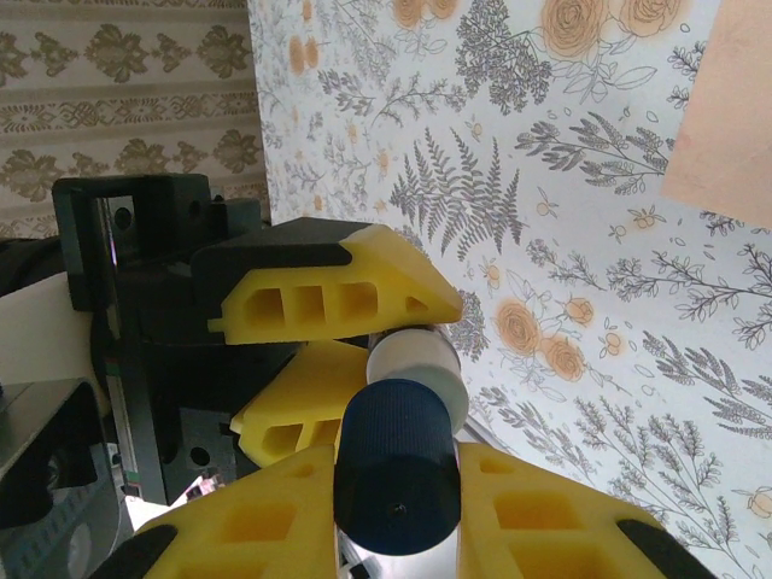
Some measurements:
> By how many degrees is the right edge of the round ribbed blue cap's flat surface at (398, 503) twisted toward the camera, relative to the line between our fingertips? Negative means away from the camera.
1
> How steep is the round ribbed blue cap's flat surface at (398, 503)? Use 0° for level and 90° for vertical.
57 deg
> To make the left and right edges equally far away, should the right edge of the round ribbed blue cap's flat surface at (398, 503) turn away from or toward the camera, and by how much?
0 deg
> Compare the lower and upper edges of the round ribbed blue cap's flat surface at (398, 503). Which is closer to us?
upper
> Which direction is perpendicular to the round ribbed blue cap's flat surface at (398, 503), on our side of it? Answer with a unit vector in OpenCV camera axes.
x=-0.03, y=0.25, z=-0.97
